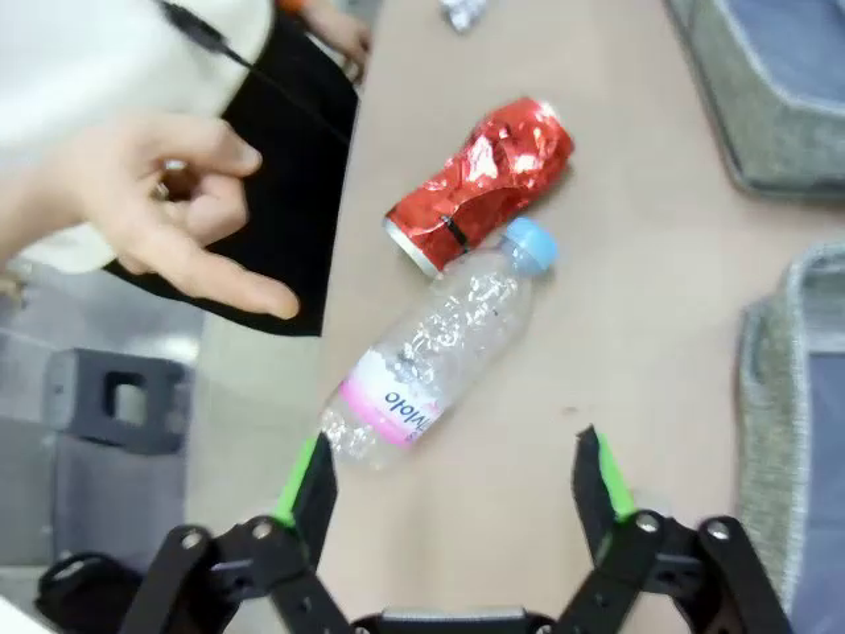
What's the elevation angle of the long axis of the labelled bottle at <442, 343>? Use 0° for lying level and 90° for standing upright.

8°

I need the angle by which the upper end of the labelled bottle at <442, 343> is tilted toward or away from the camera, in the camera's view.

7° away

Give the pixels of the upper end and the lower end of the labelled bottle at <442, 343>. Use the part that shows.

<542, 227> and <340, 459>

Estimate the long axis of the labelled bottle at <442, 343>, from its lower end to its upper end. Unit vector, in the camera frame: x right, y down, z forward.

(0.66, -0.74, 0.13)

